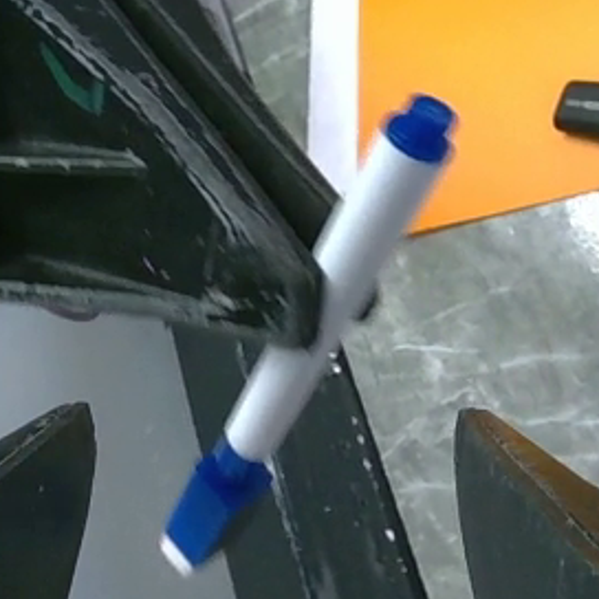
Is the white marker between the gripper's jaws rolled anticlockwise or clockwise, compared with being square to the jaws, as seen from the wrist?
Clockwise.
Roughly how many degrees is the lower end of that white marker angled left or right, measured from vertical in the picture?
30° left.
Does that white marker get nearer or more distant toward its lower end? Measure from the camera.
More distant.
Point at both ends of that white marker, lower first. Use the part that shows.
(178, 570) and (443, 103)
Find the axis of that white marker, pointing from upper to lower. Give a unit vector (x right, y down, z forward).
[-0.38, 0.70, 0.60]
